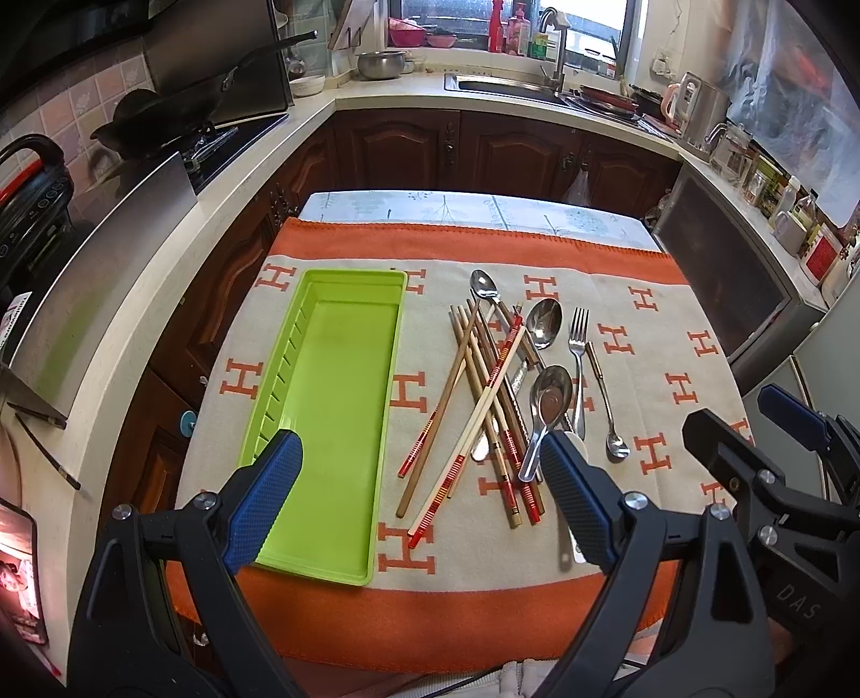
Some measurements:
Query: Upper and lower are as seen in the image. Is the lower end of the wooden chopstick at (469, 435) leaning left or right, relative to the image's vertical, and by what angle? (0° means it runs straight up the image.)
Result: 27 degrees left.
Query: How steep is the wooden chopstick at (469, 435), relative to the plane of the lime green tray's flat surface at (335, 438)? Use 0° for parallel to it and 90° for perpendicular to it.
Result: 6 degrees.
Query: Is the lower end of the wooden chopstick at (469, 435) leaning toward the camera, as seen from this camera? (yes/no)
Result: Yes.
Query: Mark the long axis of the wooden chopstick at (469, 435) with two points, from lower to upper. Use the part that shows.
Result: (407, 546) and (522, 319)
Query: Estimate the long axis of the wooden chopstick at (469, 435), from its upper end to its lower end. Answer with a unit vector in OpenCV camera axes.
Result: [-0.47, 0.77, -0.44]
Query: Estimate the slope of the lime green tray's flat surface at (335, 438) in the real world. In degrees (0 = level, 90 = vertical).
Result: 0 degrees.
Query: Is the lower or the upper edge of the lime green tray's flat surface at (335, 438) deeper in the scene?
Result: The upper edge.
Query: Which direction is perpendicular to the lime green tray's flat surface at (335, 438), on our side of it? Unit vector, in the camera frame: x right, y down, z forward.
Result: [0.05, -0.57, -0.82]
